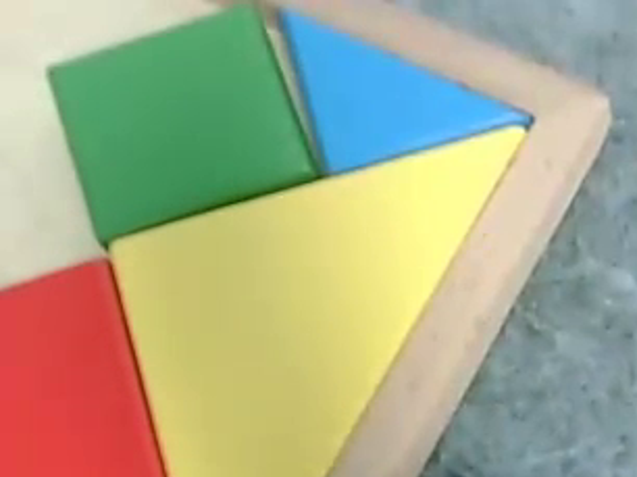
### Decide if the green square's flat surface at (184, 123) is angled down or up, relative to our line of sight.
Up

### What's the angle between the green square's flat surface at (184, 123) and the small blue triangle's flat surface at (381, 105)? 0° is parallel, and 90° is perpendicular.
1°

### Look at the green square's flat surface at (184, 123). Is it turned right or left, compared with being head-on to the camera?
Left

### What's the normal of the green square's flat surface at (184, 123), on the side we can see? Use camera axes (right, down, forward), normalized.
(-0.30, -0.49, -0.82)

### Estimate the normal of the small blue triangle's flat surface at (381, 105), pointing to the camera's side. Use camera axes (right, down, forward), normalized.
(-0.28, -0.50, -0.82)

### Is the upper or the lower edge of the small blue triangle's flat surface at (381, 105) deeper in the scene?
Upper

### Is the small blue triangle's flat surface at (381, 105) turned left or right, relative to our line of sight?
Left

